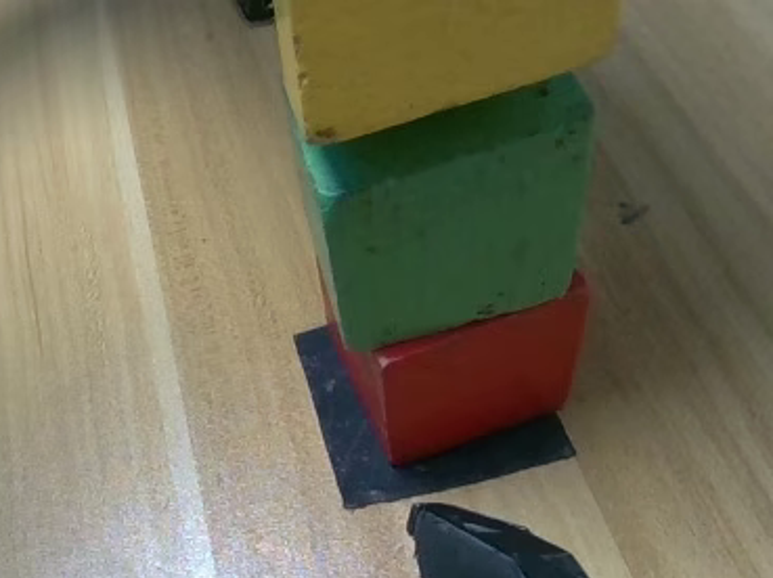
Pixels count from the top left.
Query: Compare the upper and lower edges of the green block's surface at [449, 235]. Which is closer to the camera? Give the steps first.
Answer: Normal (right, down, forward): x=0.28, y=0.69, z=-0.67
Result: upper
